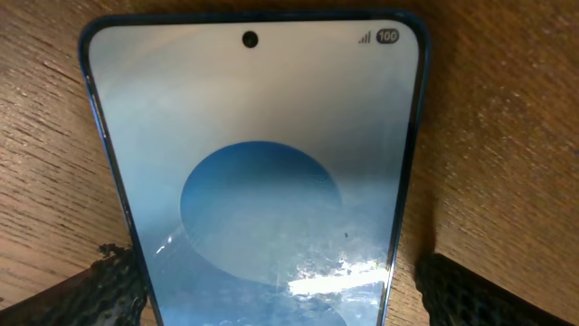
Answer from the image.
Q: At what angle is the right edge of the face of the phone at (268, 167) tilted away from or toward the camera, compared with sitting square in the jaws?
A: 0 deg
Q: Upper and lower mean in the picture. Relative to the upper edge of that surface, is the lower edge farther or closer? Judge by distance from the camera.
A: farther
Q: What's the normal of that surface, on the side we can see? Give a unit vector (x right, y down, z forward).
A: [-0.01, 0.41, -0.91]
